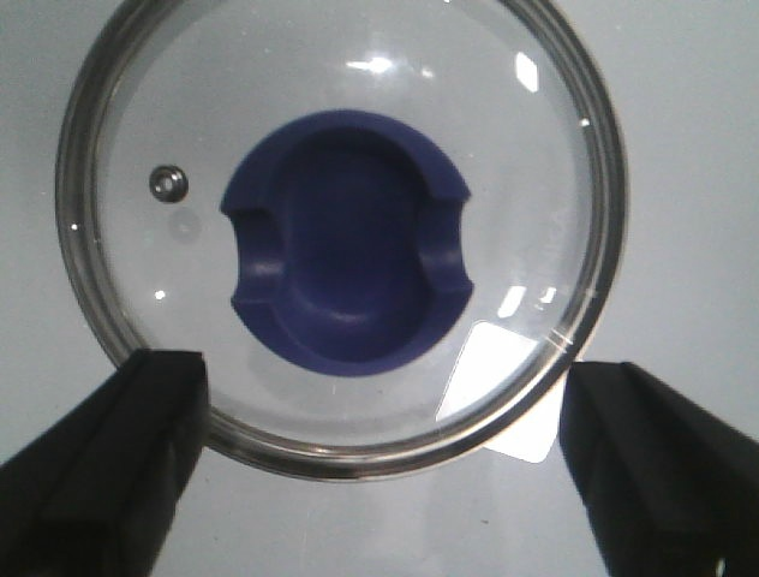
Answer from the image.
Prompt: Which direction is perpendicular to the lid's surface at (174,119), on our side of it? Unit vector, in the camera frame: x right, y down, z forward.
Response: (0.04, 0.23, -0.97)

